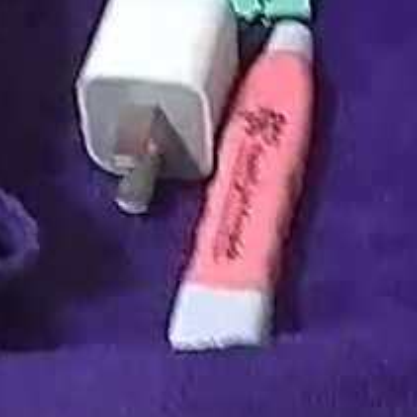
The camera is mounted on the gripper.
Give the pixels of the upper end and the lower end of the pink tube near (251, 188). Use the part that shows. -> (293, 22) and (212, 355)
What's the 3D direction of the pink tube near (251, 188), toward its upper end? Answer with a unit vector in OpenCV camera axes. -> (0.20, -0.74, 0.64)
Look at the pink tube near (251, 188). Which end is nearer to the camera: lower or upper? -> the lower end
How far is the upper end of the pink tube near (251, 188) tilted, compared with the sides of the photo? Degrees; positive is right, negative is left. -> 14
